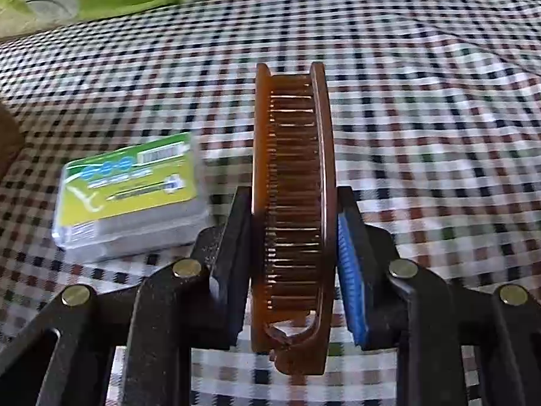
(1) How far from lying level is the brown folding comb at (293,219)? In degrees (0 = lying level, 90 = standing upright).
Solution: 28 deg.
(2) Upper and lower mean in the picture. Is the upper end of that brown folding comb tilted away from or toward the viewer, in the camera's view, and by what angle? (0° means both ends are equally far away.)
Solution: 4 deg away.
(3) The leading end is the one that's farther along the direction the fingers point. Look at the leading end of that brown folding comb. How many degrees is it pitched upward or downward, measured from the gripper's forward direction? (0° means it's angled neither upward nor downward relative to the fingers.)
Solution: 54 deg up.
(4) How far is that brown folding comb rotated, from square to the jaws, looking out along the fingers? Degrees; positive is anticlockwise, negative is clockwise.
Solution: -1
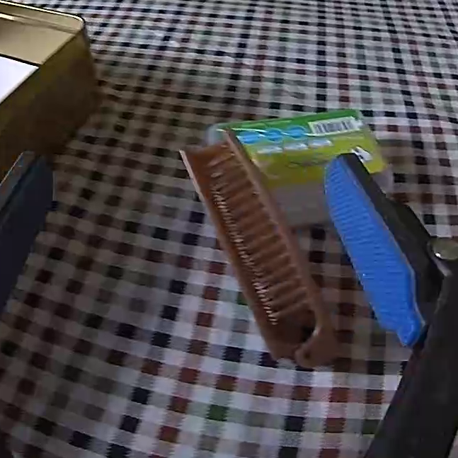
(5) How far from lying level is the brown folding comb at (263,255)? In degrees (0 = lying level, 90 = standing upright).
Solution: 17 deg.
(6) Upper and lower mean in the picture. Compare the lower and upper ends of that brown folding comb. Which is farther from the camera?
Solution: Upper.
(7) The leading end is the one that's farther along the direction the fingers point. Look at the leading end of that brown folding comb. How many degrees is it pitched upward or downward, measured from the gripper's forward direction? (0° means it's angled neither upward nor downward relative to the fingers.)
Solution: 34 deg up.
